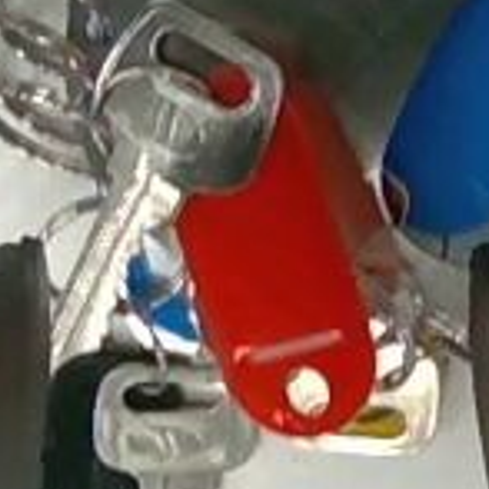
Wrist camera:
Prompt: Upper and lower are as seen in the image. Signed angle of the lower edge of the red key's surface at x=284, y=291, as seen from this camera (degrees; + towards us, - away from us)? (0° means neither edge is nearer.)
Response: -14

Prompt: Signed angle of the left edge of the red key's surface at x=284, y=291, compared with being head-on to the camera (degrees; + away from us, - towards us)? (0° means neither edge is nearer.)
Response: 11

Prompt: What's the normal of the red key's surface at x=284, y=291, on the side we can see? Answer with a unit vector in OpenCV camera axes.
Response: x=-0.21, y=0.21, z=-0.95

